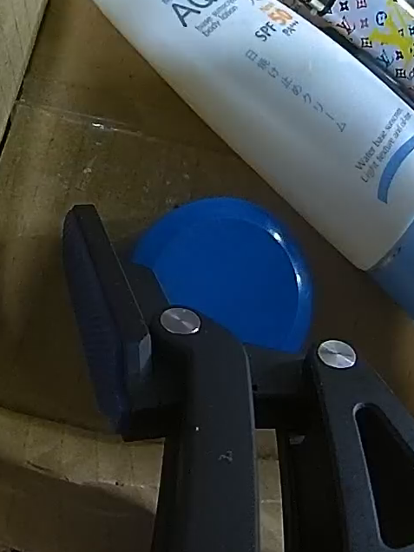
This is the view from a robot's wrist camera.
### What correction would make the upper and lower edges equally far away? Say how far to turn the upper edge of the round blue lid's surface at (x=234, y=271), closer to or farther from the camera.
turn it 8° closer to the camera

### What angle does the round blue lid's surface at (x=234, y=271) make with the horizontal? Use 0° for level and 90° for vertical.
3°

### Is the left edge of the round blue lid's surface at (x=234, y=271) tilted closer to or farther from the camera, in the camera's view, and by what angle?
20° closer to the camera

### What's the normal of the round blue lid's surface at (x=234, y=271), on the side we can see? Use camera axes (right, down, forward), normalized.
(0.30, -0.12, -0.95)

